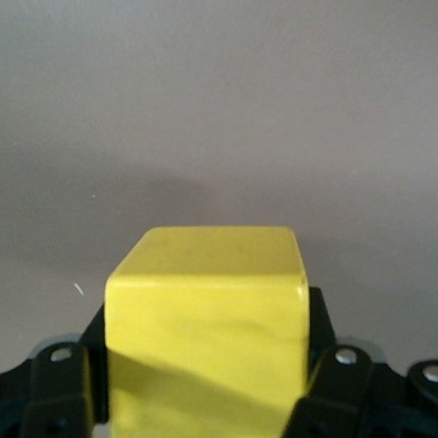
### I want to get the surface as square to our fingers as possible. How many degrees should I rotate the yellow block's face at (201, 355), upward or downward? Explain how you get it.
Normal (right, down, forward): [-0.07, 0.25, -0.97]
Fingers: [0.06, -0.28, 0.96]
Result: Turn it down by 2°.

